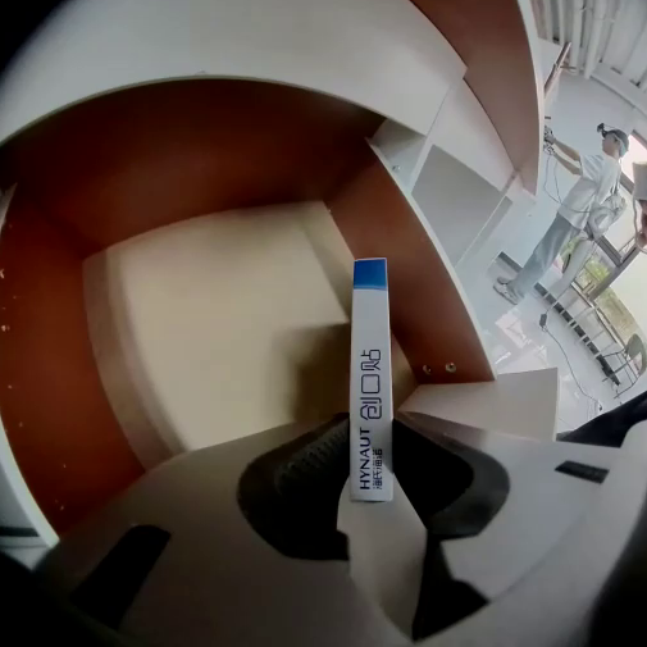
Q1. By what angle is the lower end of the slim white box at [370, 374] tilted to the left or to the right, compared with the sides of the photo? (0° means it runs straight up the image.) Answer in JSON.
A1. {"direction": "right", "degrees": 1}

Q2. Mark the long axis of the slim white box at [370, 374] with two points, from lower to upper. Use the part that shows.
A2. [372, 502] and [369, 258]

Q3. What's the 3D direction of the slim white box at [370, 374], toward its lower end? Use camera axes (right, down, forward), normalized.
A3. (-0.07, 0.94, -0.33)

